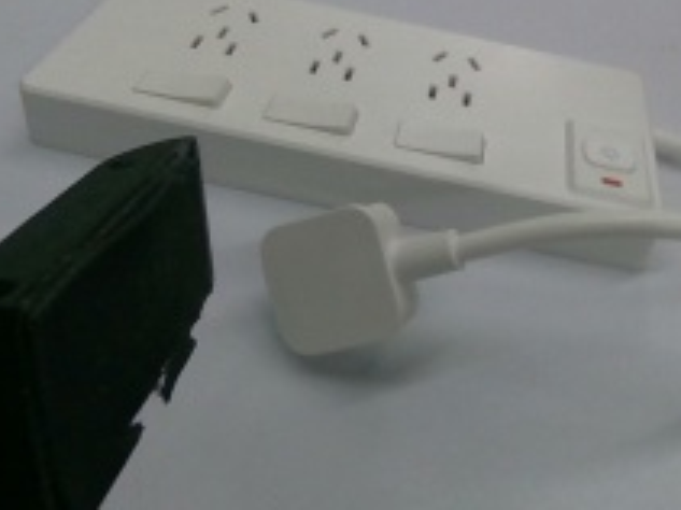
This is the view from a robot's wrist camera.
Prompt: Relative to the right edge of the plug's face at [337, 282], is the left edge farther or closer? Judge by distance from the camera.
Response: farther

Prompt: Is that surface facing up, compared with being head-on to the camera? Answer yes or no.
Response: no

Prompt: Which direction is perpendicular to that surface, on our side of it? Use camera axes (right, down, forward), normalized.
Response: [-0.39, 0.19, -0.90]

